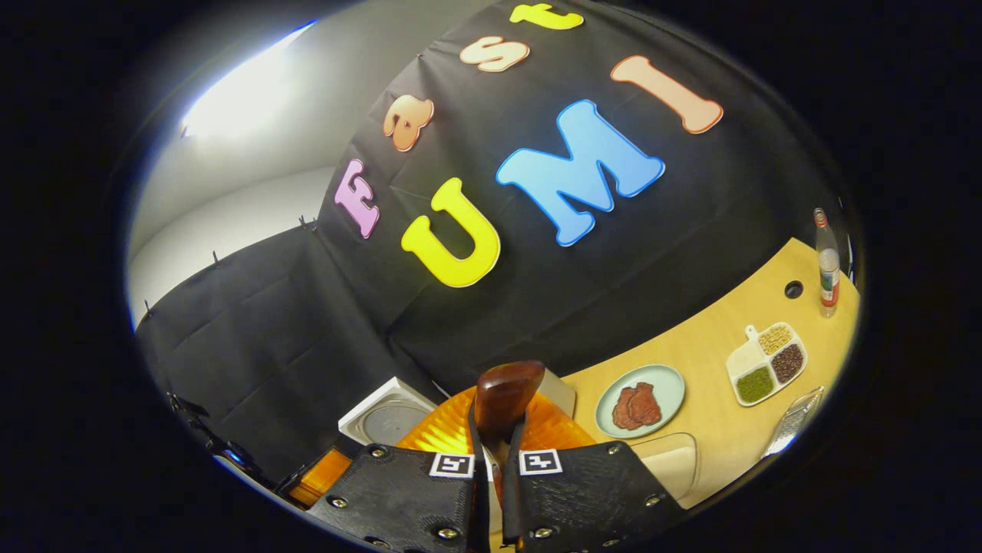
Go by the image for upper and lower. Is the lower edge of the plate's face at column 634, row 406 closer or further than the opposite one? closer
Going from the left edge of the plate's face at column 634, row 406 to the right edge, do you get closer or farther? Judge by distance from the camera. closer
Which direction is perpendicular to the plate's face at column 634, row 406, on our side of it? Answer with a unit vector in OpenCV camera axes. [-0.68, -0.72, -0.14]
